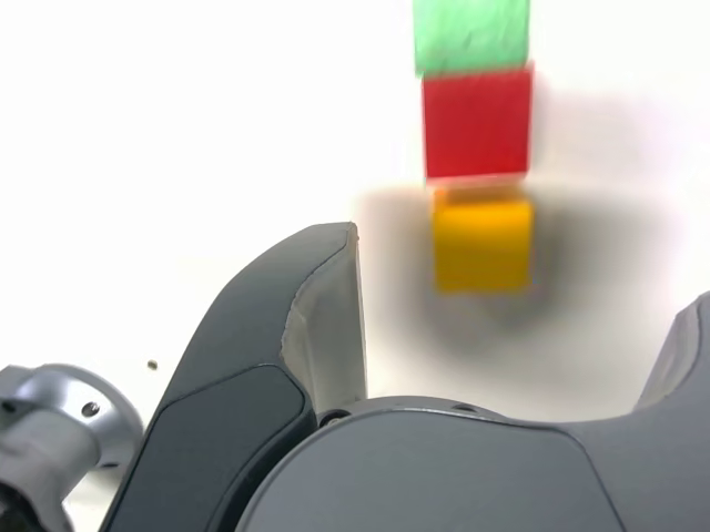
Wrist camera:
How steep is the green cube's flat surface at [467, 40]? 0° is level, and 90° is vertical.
2°
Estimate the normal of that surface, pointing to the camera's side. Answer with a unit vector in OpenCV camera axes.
x=-0.20, y=0.41, z=-0.89
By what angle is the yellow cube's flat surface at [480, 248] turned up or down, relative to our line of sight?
21° down
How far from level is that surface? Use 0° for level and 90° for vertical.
3°
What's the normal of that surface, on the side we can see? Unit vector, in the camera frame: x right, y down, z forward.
x=-0.20, y=0.39, z=-0.90
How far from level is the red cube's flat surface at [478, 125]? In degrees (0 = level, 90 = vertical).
2°
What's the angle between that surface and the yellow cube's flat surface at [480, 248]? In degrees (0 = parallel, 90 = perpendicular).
1°
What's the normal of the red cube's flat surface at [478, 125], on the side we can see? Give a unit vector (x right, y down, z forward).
x=-0.19, y=0.41, z=-0.89
